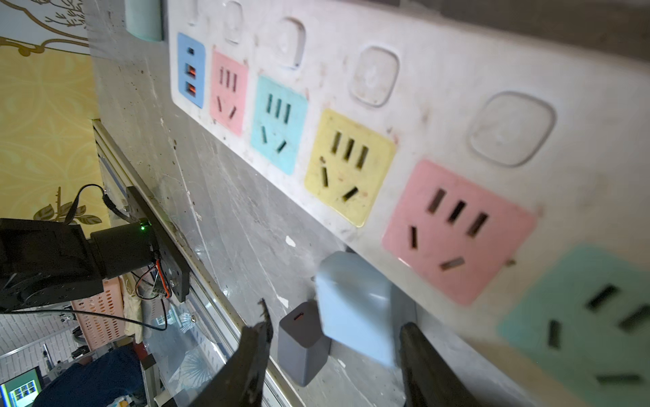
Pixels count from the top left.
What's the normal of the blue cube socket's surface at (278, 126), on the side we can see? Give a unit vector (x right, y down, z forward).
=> x=-0.62, y=0.22, z=-0.76
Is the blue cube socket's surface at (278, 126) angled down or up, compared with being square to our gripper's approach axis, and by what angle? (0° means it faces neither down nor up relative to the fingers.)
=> up by 10 degrees
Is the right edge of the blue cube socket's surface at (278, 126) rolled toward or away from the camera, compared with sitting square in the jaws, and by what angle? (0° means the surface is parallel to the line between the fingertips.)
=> toward by 36 degrees
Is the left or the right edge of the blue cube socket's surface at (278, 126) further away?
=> left
